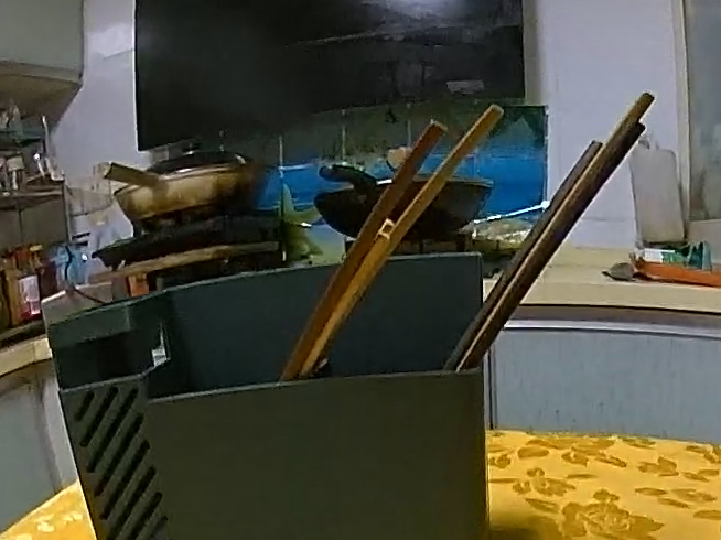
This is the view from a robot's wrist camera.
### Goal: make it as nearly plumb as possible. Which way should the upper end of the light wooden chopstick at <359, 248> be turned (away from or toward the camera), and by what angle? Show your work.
Ends: upper <440, 123>; lower <286, 380>
Axis, lower to upper (right, down, forward): x=0.45, y=-0.82, z=-0.36
Up: x=-0.09, y=-1.00, z=-0.04
Result: turn it 23° away from the camera

